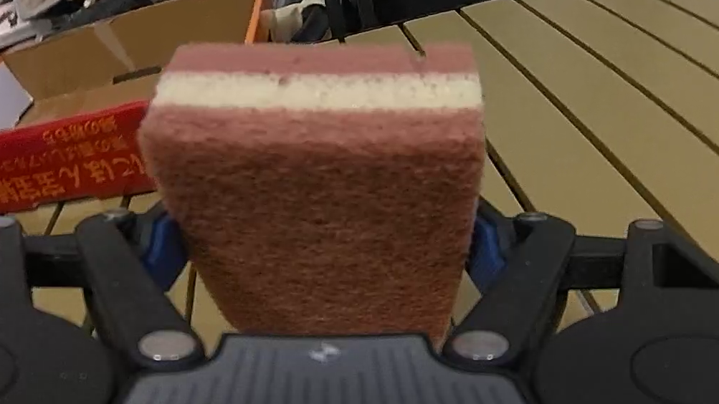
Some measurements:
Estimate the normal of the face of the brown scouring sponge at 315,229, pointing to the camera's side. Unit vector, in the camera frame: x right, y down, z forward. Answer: (-0.03, 0.71, -0.70)
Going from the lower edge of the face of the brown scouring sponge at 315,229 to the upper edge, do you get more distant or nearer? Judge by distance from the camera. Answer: Nearer
